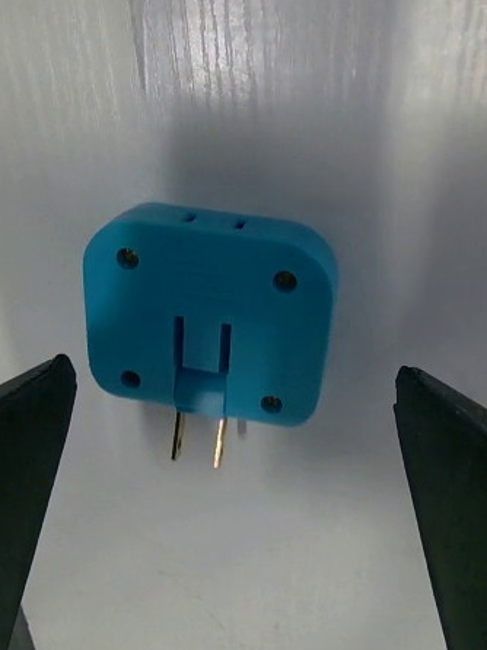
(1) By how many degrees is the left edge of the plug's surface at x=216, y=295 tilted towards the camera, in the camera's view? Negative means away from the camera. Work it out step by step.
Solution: Normal (right, down, forward): x=-0.19, y=0.45, z=-0.87
Result: -15
